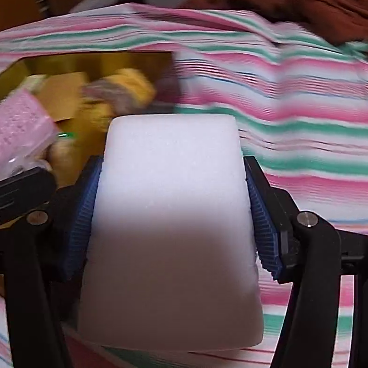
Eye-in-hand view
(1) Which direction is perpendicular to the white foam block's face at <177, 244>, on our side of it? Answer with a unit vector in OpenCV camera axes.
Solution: [-0.02, -0.51, -0.86]
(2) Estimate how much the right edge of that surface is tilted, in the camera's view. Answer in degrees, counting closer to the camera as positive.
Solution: 2
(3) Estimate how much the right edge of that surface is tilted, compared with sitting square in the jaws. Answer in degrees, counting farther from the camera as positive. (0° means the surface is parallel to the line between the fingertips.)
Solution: -3
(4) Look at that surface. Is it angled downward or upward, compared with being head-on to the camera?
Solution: Up.
